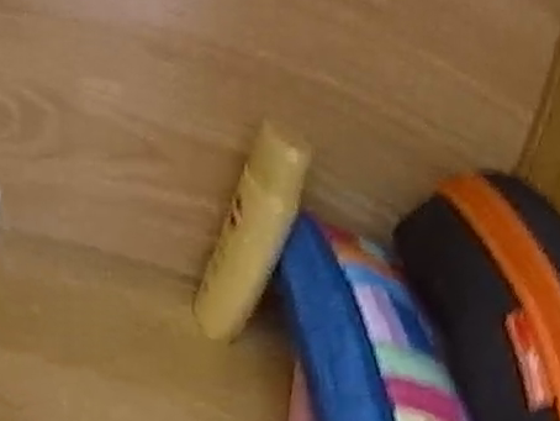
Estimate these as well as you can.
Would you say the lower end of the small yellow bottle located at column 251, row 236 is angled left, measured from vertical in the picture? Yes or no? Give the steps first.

Ends: lower column 208, row 337; upper column 289, row 133
Result: yes

